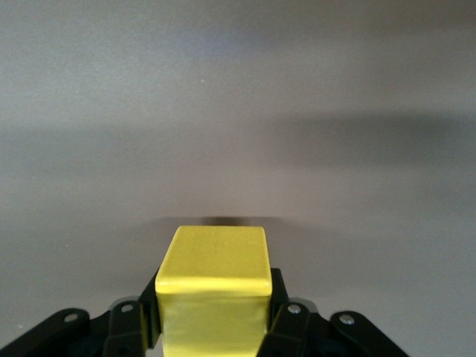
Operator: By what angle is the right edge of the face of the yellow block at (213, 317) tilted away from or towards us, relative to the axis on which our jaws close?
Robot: 0°
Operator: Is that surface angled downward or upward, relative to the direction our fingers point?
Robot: Down
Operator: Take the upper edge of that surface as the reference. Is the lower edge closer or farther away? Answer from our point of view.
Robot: Farther away
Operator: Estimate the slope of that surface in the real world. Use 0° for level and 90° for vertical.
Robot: 3°
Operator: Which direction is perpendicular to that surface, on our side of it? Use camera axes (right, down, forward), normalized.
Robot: (0.00, 0.29, -0.96)
